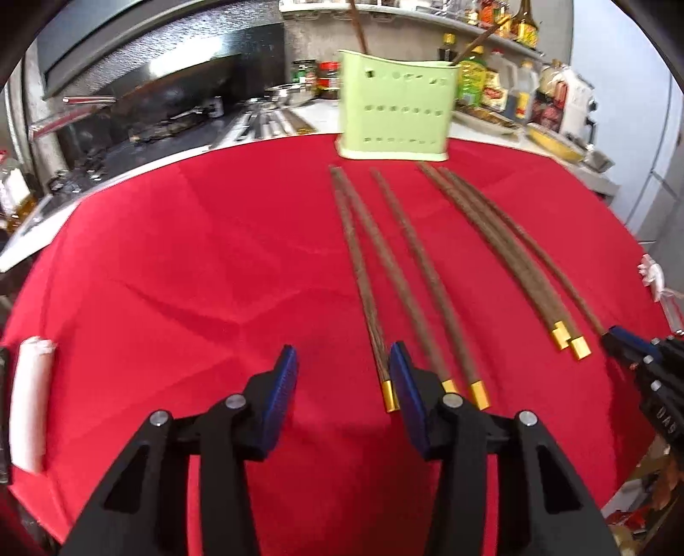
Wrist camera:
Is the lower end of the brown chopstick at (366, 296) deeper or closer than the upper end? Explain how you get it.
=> Ends: lower (392, 411); upper (337, 181)
Axis, upper to lower (right, down, forward): x=0.14, y=0.75, z=-0.64
Result: closer
